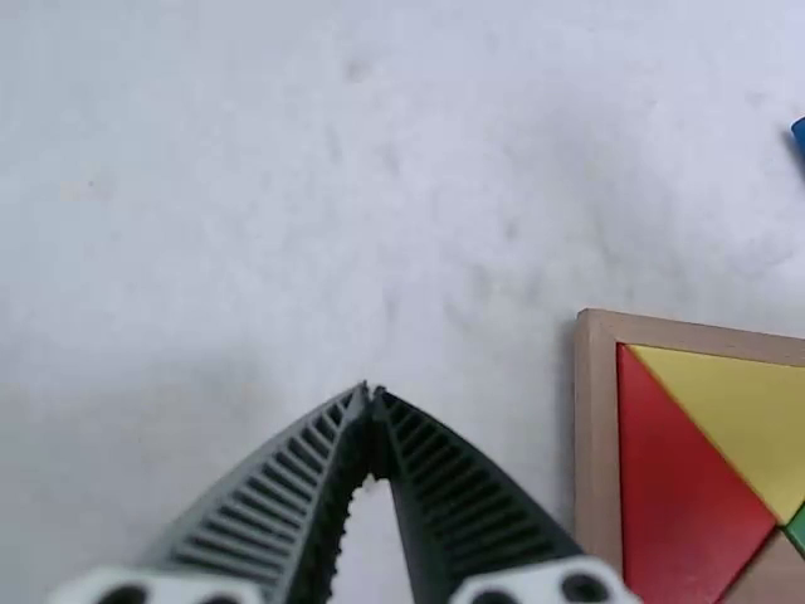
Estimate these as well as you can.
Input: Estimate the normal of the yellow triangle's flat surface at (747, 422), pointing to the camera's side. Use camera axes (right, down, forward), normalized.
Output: x=0.24, y=-0.23, z=-0.94
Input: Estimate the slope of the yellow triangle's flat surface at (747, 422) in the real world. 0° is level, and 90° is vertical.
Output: 3°
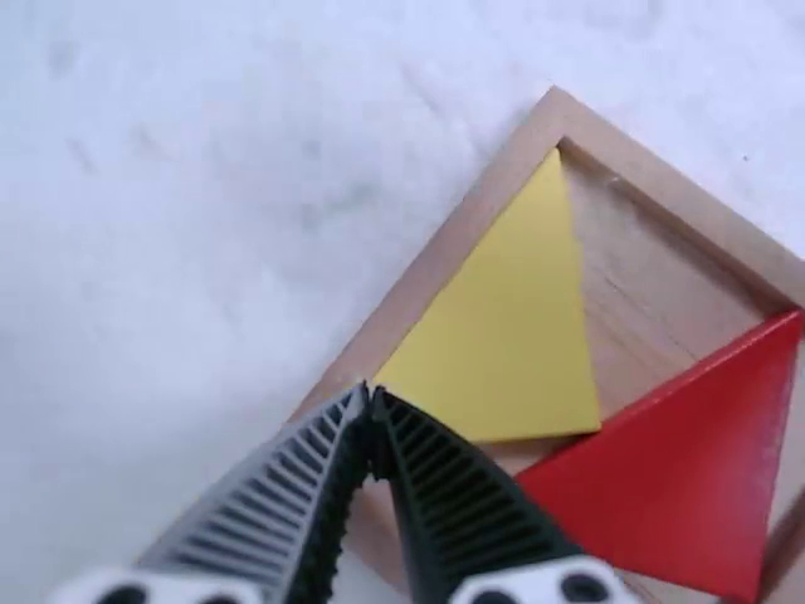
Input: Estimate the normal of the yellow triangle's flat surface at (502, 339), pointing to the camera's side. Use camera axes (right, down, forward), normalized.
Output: x=0.02, y=-0.04, z=-1.00
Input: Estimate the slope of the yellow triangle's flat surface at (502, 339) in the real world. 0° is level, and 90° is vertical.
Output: 2°
